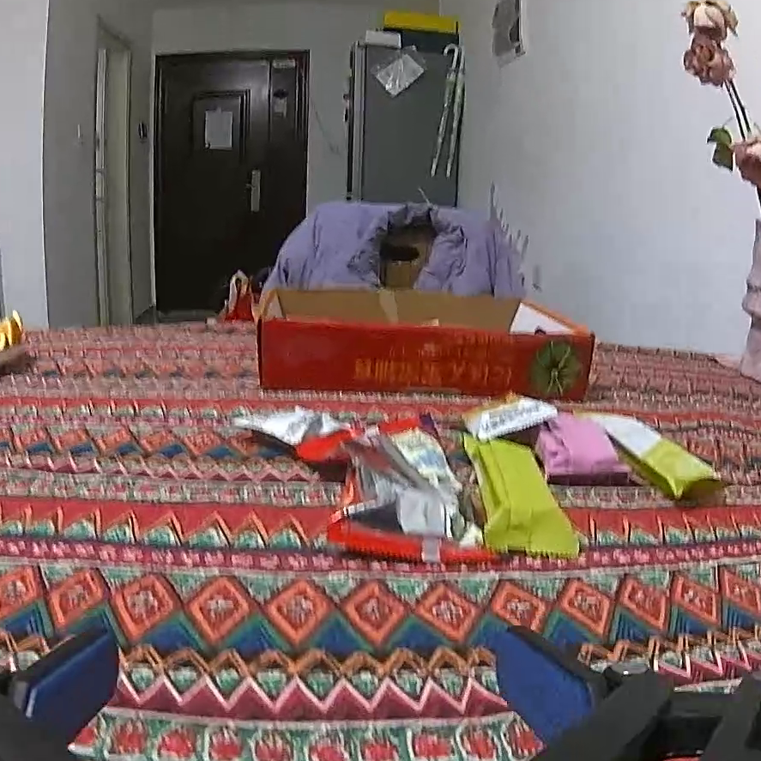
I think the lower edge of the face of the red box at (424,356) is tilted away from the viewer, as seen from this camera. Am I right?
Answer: yes
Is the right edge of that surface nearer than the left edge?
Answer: no
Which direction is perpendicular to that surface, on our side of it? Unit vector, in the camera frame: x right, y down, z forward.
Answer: (0.10, 0.33, -0.94)
